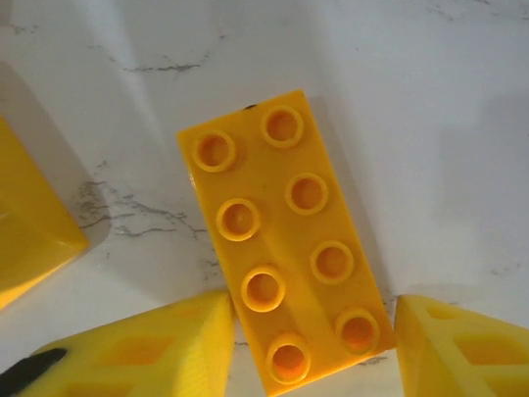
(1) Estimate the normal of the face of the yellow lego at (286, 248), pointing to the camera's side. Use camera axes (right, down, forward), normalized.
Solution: x=-0.09, y=0.00, z=-1.00
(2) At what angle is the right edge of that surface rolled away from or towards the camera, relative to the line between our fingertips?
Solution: 3° away from the camera
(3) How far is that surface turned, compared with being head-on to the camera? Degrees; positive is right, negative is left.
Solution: -2
